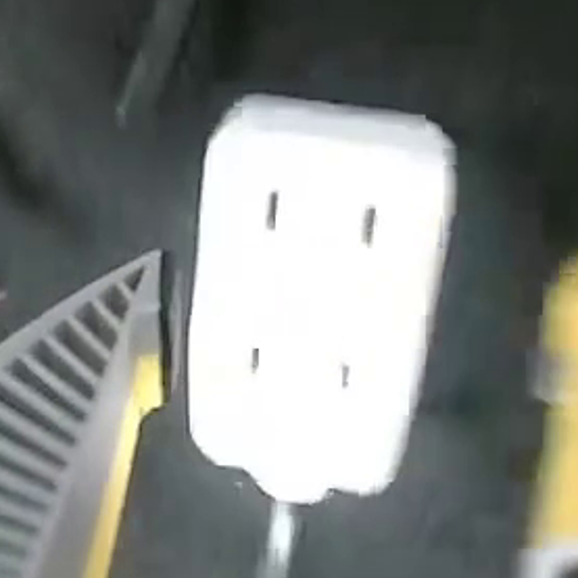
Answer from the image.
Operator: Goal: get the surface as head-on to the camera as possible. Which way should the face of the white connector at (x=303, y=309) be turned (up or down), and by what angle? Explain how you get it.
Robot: Normal (right, down, forward): x=-0.11, y=0.38, z=-0.92
Result: Turn it up by 24 degrees.
